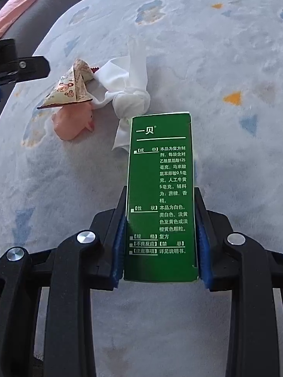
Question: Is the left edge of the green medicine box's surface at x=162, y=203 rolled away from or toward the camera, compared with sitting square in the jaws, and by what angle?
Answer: away from the camera by 8 degrees

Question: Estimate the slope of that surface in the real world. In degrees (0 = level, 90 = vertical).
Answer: 13 degrees

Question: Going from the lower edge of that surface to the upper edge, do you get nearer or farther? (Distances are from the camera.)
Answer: farther

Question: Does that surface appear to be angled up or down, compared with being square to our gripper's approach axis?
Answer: up

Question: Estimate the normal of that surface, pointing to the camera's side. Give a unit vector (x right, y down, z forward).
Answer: [-0.21, -0.27, -0.94]

